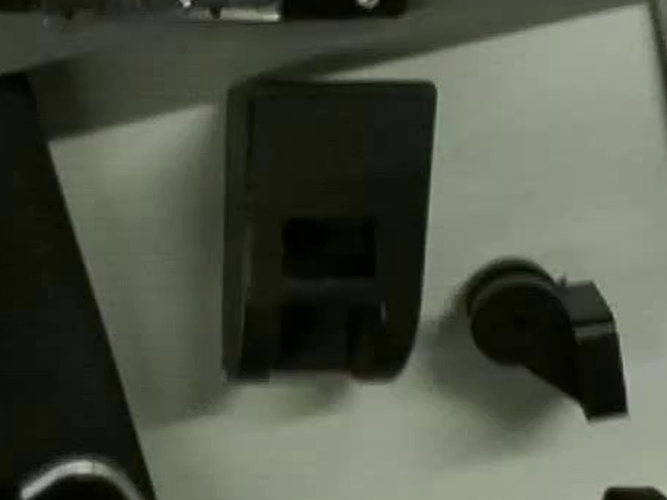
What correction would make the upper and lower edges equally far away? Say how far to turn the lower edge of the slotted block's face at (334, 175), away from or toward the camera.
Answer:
Turn it toward the camera by 7°
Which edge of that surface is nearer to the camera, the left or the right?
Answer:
Left
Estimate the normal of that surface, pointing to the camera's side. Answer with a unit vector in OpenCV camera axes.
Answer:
x=0.22, y=0.18, z=-0.96
